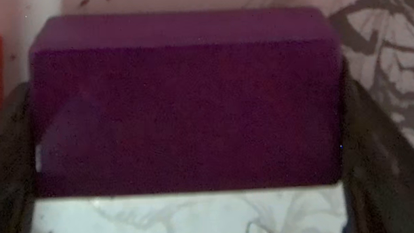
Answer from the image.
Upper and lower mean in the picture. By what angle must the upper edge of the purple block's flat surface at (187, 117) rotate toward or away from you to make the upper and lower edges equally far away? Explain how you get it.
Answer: Normal (right, down, forward): (0.06, 0.51, -0.86)
Result: turn it 31° away from me
